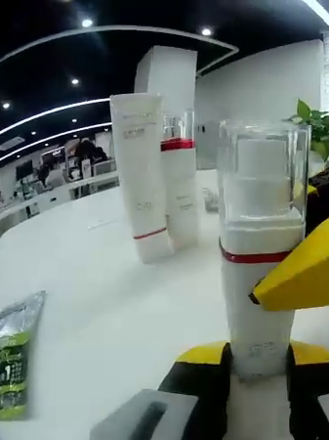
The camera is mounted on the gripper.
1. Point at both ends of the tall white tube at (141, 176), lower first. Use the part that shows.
(158, 261) and (138, 91)
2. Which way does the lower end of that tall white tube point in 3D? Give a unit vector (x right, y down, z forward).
x=0.18, y=0.94, z=0.29
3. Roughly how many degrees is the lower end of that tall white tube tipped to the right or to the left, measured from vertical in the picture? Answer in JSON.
{"direction": "right", "degrees": 7}
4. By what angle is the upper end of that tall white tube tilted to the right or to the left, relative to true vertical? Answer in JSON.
{"direction": "left", "degrees": 2}
